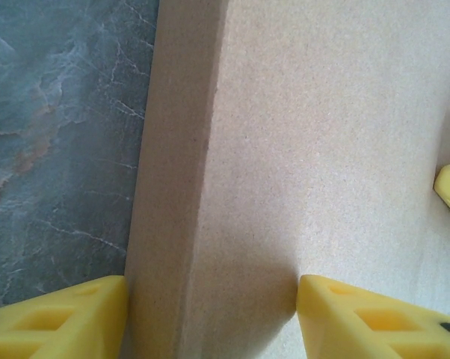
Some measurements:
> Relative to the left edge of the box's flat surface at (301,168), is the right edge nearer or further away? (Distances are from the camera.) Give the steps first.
Normal (right, down, forward): (0.64, 0.09, -0.77)
Result: Further away.
